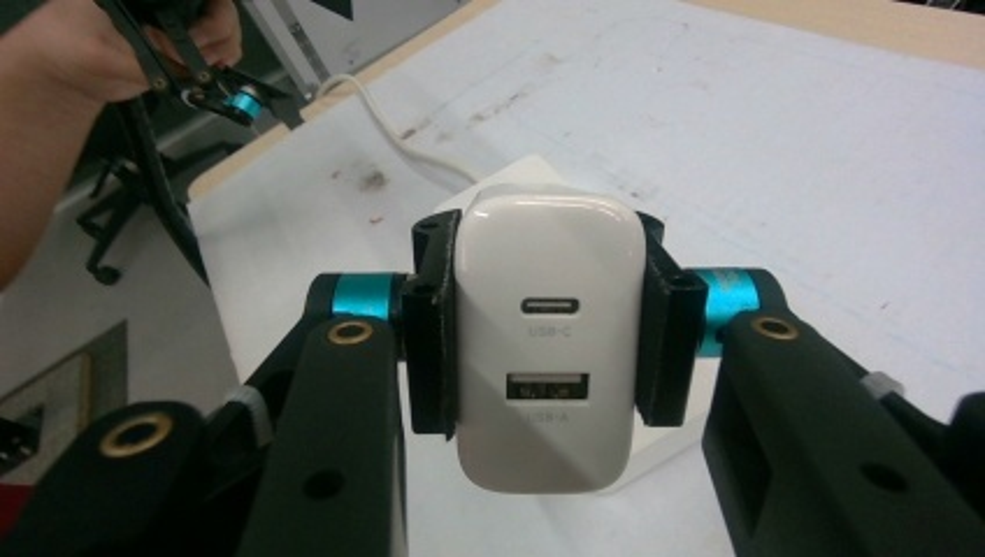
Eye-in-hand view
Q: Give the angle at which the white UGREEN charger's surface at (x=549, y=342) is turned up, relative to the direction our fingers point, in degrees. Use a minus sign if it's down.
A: 5
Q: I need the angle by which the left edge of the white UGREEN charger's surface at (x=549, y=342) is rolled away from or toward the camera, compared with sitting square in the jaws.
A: 3° away
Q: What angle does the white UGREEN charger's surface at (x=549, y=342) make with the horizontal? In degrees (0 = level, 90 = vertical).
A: 53°
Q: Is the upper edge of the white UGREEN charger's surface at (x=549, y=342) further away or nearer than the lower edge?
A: nearer
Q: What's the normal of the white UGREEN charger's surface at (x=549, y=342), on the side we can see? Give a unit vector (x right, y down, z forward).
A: (-0.04, 0.22, -0.97)
